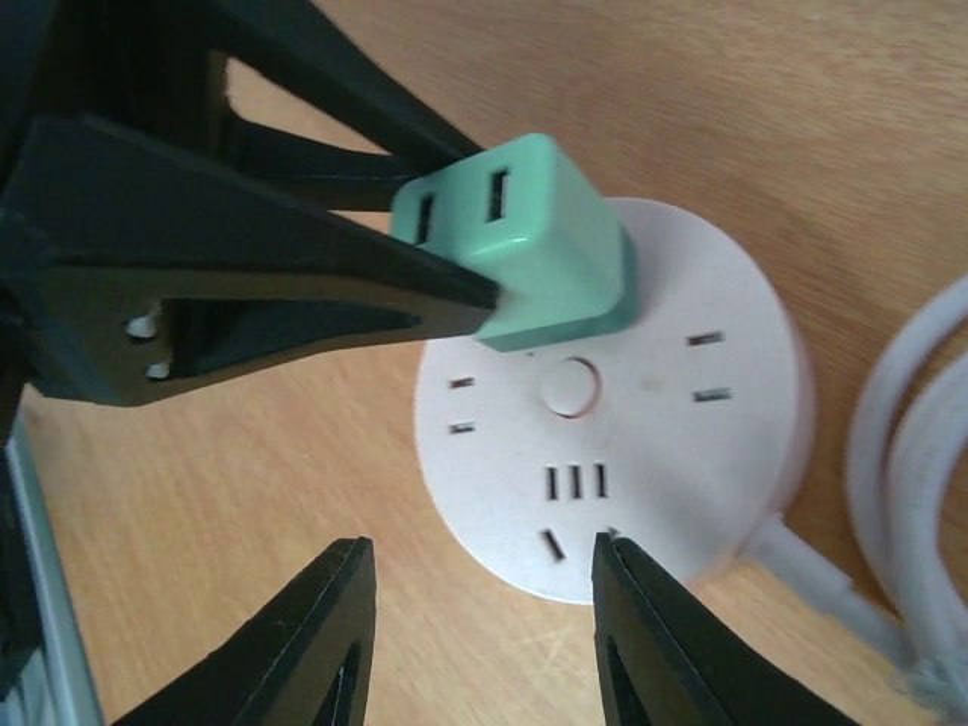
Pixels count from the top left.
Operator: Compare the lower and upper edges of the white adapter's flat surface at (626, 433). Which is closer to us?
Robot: lower
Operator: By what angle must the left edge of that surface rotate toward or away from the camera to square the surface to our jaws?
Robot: turn it toward the camera by 32°
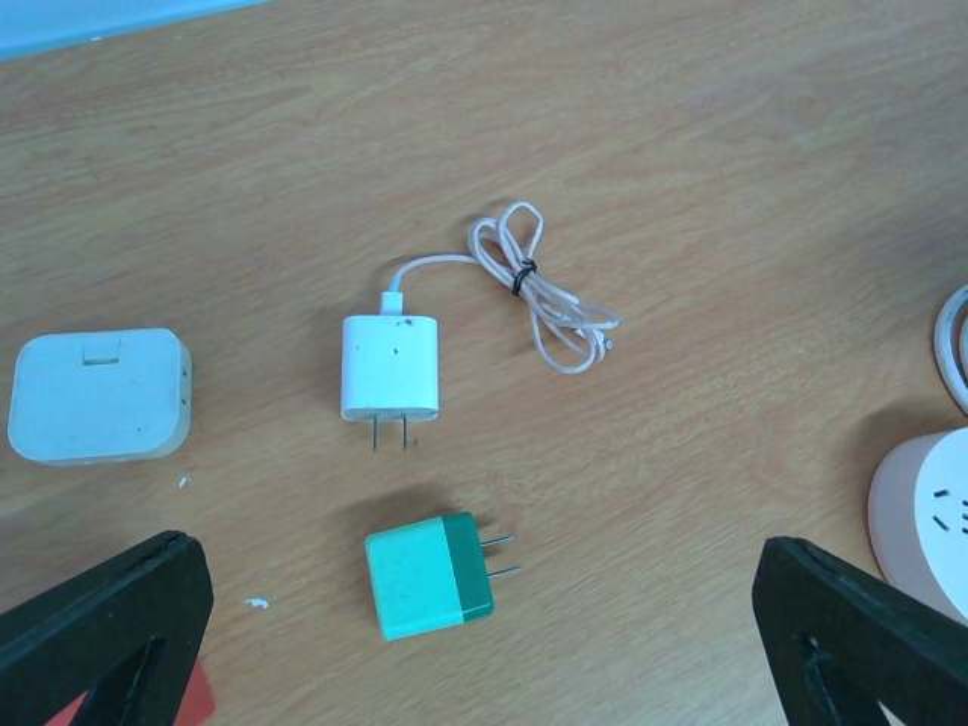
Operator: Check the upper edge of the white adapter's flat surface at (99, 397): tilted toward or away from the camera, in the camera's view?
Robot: away
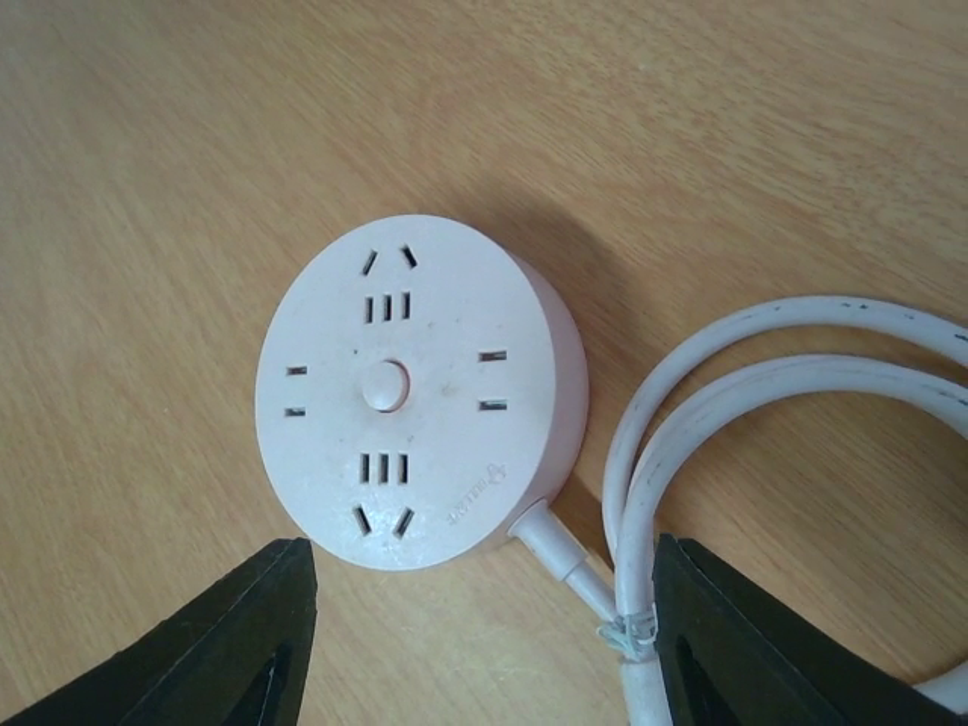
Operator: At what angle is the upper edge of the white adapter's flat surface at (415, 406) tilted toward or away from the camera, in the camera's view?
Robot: away by 5°
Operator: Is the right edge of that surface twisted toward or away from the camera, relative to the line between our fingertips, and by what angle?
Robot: toward by 24°
